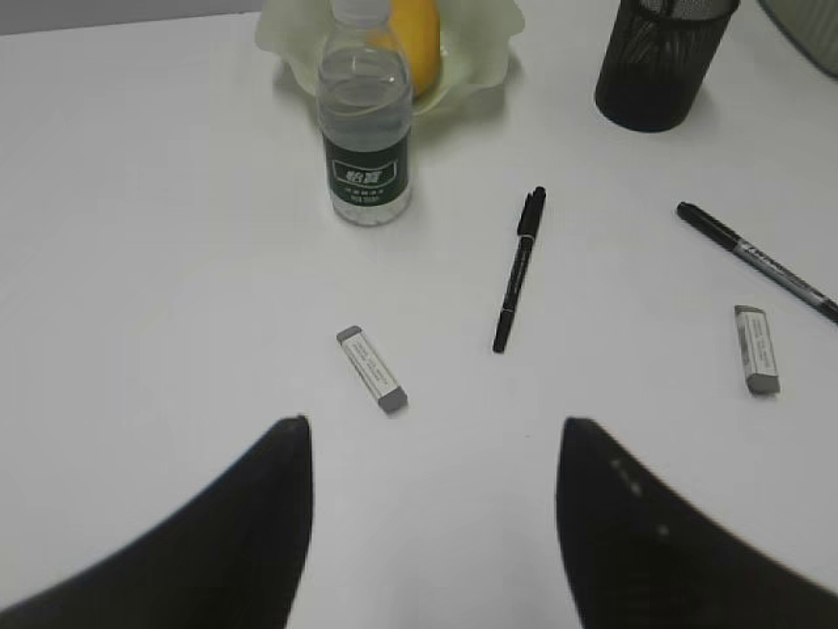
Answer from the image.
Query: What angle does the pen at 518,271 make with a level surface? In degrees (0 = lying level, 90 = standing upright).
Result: 1°
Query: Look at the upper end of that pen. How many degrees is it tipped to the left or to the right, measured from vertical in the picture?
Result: 14° to the right
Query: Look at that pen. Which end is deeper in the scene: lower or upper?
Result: the upper end
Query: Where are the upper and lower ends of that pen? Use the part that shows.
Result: 539,187 and 498,353
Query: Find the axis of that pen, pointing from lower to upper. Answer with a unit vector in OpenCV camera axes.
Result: [0.28, -0.82, 0.51]
